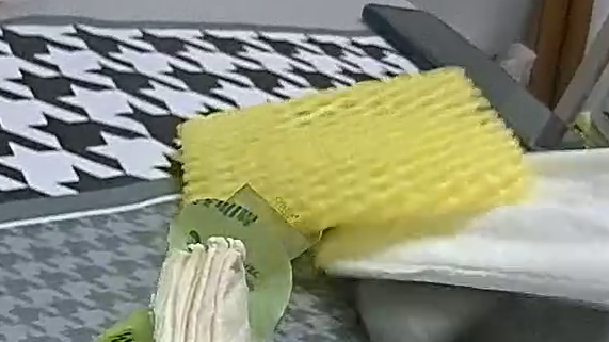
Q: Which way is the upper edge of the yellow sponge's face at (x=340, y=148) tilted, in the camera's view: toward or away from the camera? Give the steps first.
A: Normal (right, down, forward): [-0.19, -0.73, -0.66]
Result: away from the camera
